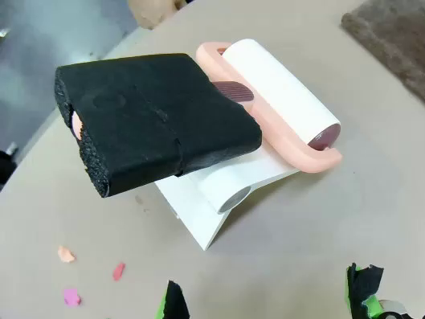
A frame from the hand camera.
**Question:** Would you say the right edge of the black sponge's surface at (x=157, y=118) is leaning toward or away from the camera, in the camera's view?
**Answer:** Away from the camera

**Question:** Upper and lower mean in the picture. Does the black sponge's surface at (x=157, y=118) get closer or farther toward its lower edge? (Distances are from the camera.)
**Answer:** Closer

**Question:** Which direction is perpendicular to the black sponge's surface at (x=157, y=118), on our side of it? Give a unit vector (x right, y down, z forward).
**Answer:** [0.36, -0.62, -0.70]

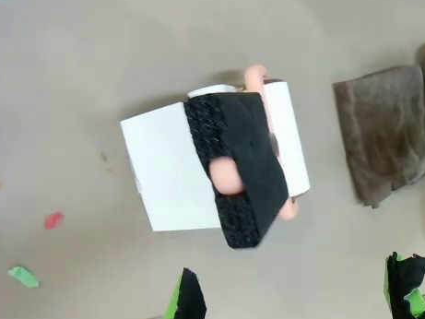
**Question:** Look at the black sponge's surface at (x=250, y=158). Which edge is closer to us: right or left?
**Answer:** The left edge

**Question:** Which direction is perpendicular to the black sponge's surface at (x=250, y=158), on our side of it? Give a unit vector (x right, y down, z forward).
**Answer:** [0.87, -0.24, -0.42]

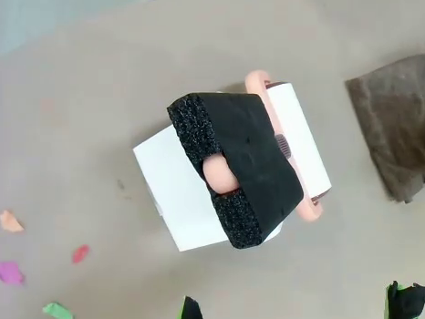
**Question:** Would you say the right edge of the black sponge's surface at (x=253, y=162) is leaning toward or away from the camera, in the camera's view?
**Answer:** Away from the camera

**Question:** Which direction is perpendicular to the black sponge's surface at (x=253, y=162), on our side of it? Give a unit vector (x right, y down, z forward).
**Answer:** [0.77, -0.40, -0.50]

